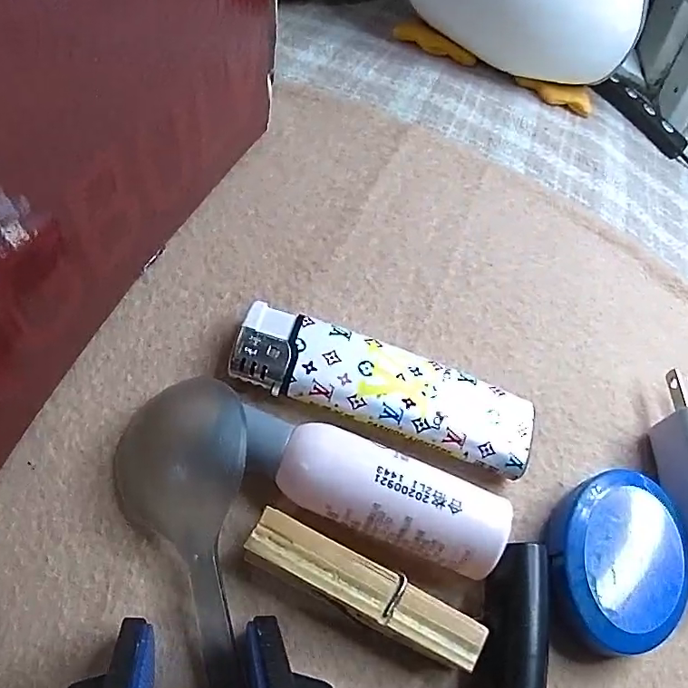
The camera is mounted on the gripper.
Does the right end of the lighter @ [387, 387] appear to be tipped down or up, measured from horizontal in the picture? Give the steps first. Ends: right [534, 446]; left [236, 335]
Result: Down
